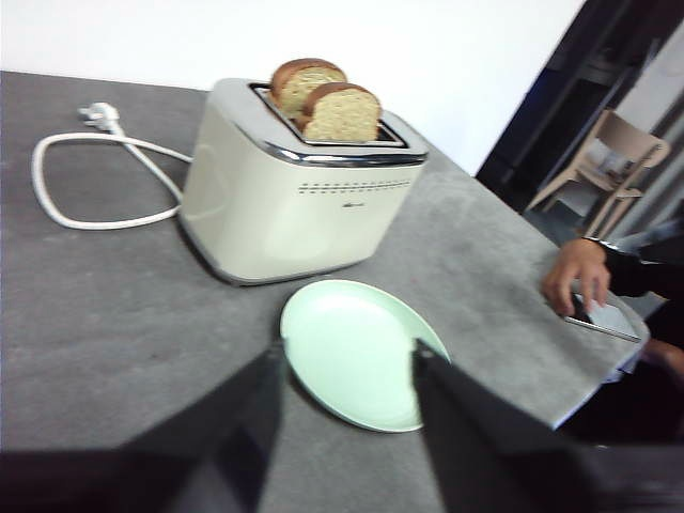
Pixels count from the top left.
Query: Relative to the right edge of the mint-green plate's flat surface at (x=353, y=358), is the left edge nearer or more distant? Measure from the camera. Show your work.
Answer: Normal (right, down, forward): [0.35, -0.75, -0.56]
Result: nearer
